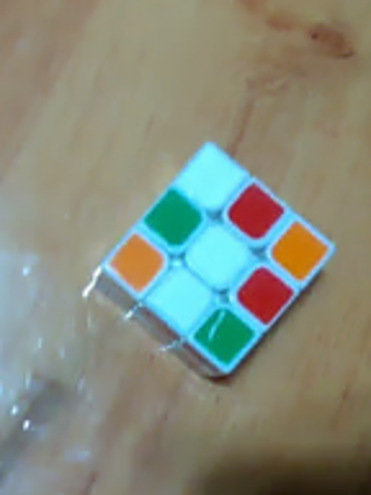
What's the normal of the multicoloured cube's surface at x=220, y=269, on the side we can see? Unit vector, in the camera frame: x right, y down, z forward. (0.13, -0.11, -0.98)
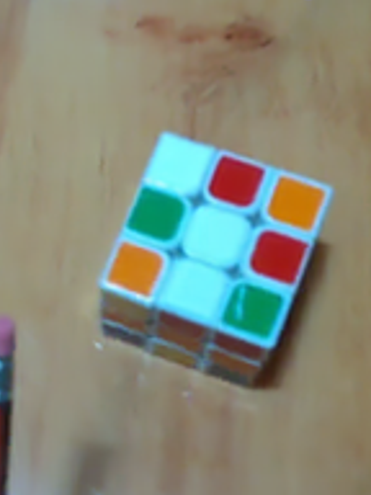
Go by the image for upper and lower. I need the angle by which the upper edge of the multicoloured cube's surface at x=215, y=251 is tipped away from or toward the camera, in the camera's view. away by 18 deg
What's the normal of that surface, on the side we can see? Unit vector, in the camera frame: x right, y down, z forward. (0.08, -0.32, -0.95)
